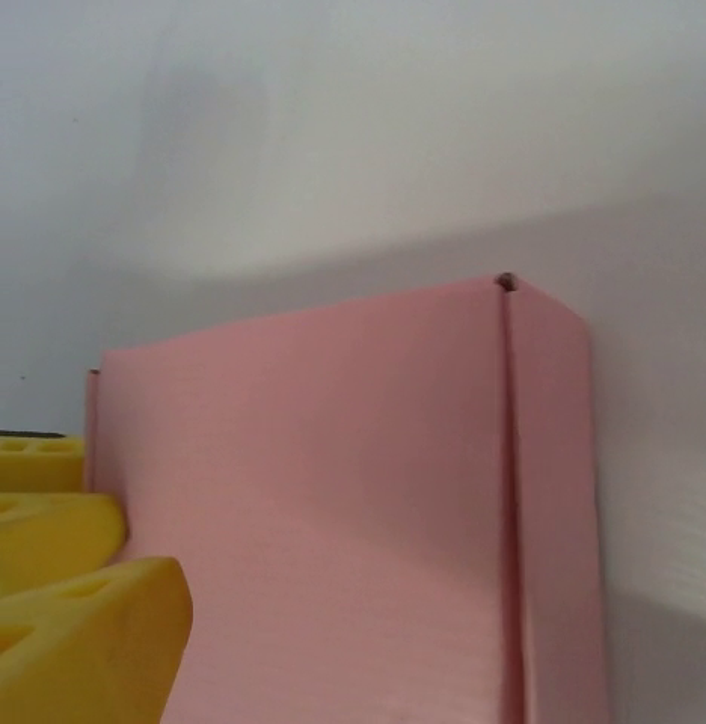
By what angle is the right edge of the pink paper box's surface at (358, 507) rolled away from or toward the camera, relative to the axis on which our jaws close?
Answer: toward the camera by 29°
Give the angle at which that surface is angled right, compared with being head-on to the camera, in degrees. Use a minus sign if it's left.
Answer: -42
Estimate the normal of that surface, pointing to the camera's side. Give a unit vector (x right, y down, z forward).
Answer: [-0.67, -0.07, -0.74]
